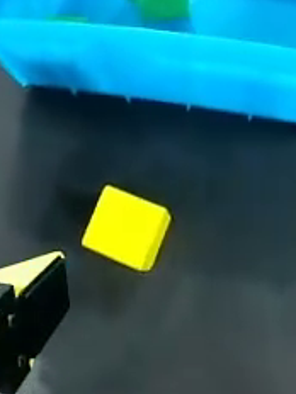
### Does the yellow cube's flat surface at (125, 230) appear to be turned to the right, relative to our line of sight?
nope

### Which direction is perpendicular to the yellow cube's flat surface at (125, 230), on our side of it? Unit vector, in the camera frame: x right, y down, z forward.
x=-0.14, y=-0.20, z=-0.97

